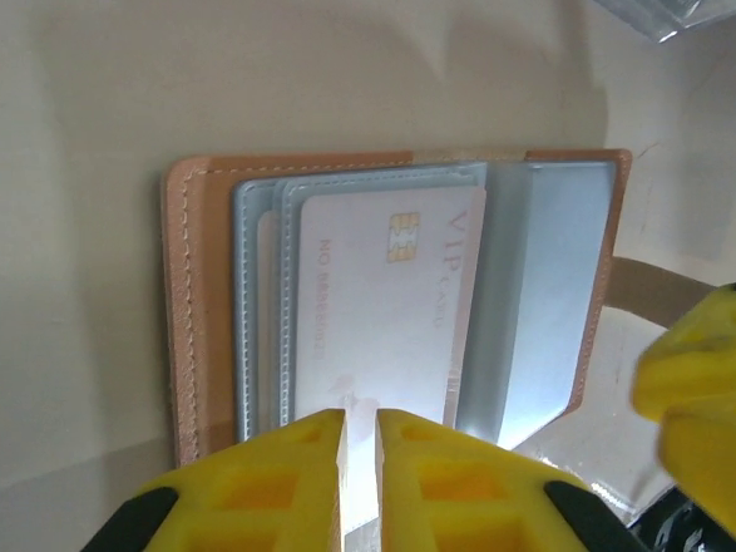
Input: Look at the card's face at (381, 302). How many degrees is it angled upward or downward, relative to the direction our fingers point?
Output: 8° up
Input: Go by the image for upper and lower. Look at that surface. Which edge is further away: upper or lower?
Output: lower
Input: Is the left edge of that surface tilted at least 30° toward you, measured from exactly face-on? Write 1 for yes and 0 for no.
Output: 1
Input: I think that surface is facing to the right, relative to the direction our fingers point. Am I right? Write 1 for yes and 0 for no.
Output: 1
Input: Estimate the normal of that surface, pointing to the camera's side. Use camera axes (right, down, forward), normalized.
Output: (0.60, 0.28, -0.75)
